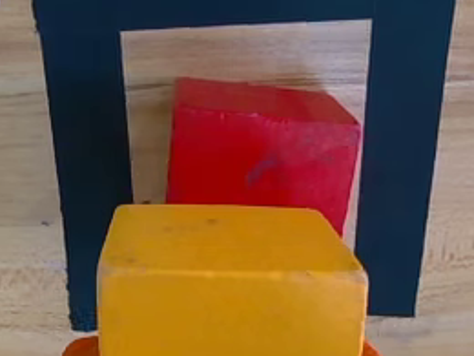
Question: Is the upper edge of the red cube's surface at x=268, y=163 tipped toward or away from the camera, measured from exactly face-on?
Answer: Toward.

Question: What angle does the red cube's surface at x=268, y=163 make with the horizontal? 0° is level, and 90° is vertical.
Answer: 4°.

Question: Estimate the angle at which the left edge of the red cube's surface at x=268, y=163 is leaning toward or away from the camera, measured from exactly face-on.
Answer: 5° toward.

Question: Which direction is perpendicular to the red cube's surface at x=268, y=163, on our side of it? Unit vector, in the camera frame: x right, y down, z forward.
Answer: [0.04, 0.32, -0.95]

